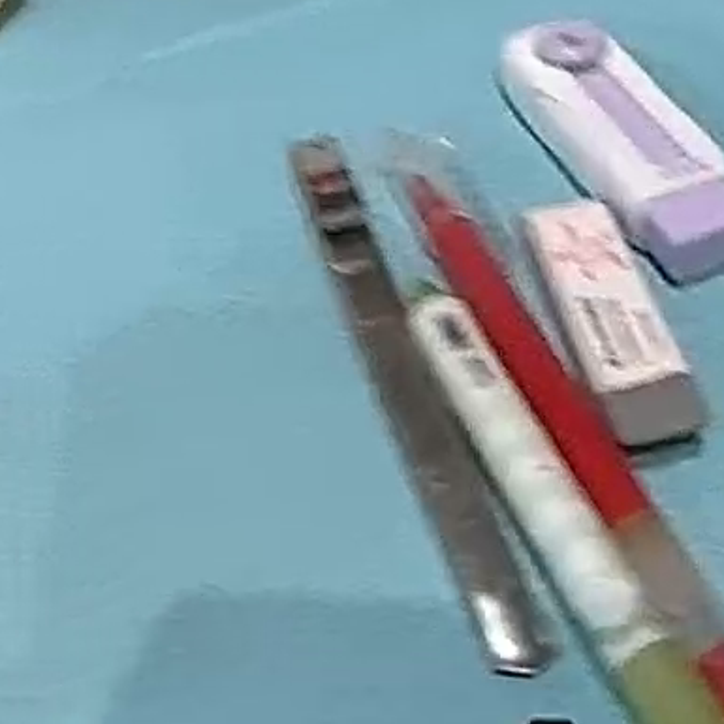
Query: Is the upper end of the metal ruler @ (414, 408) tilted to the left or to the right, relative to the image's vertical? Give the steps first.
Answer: Ends: upper (306, 139); lower (533, 673)
Result: Left.
